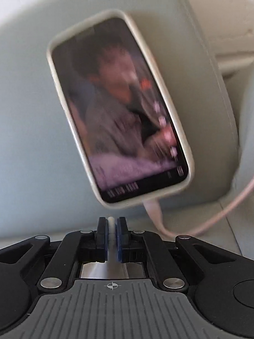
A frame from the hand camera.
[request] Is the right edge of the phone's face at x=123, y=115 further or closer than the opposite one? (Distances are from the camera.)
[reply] Closer.
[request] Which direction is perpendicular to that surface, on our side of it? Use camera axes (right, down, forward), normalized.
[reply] (-0.18, 0.14, -0.97)
